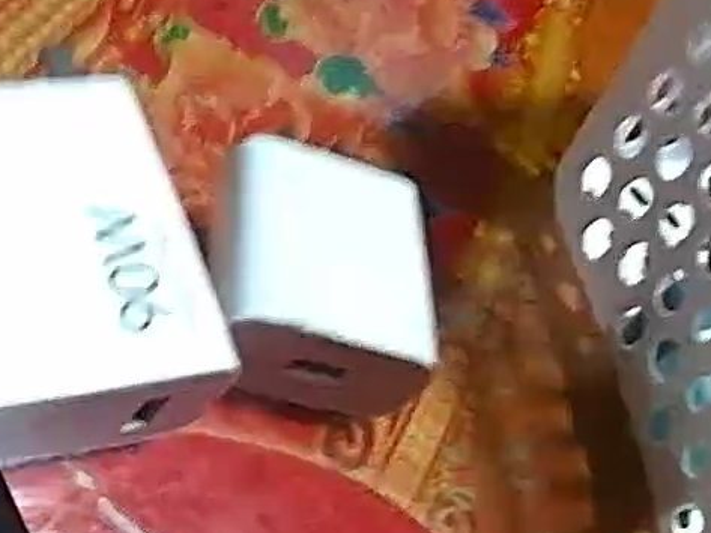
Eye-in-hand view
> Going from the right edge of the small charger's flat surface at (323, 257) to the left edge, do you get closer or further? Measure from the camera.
closer
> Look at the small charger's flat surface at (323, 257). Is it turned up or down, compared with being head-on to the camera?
up
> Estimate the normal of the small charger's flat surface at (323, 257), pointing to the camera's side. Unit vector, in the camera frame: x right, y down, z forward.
x=0.49, y=-0.51, z=-0.70
